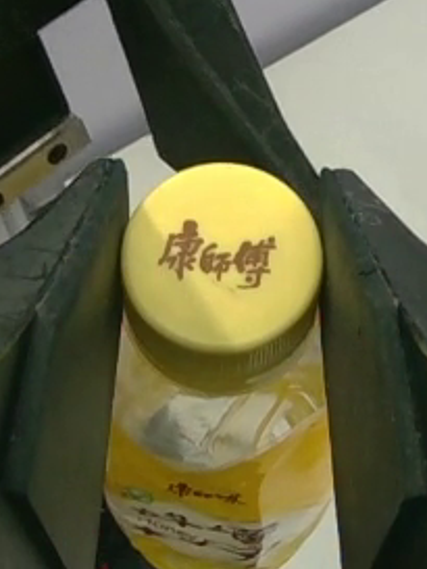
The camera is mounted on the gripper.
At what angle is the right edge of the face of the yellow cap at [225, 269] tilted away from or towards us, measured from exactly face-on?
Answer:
5 deg away
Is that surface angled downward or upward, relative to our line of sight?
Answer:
up
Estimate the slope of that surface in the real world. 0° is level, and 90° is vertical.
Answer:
18 deg
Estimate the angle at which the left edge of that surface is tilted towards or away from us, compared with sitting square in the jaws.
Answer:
5 deg towards
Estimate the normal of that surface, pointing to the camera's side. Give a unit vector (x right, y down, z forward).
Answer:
(0.06, -0.39, -0.92)
